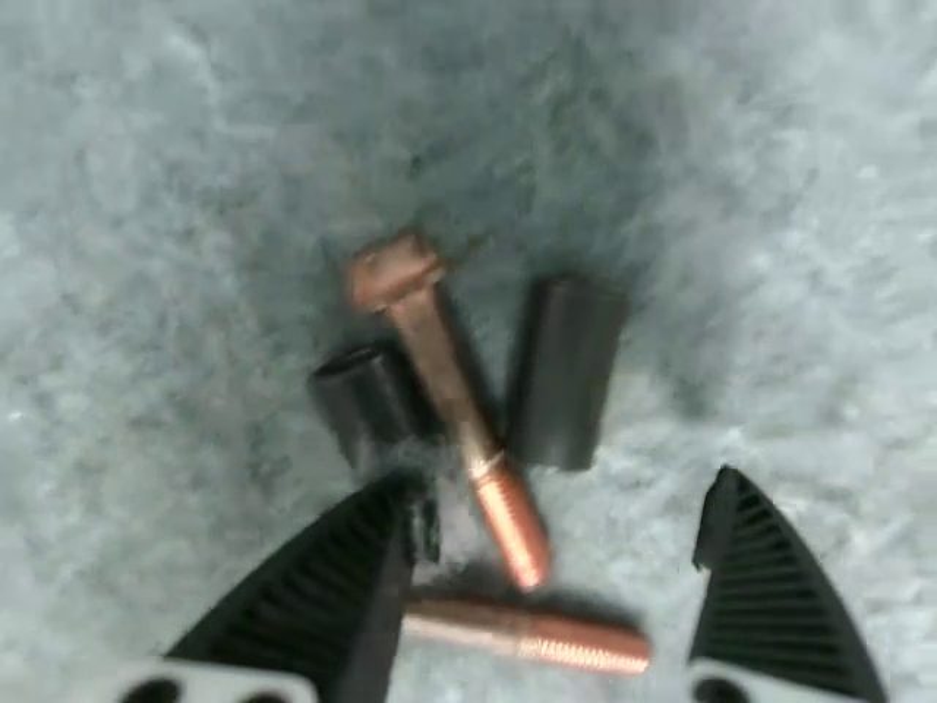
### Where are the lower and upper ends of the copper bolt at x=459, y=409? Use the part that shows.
x=541, y=584 and x=380, y=241

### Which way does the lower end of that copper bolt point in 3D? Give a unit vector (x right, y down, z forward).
x=0.41, y=0.89, z=0.20

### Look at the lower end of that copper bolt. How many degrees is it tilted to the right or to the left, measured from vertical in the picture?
25 degrees to the right

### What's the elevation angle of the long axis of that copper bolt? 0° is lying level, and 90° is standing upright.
1 degree

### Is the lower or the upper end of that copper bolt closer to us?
the upper end

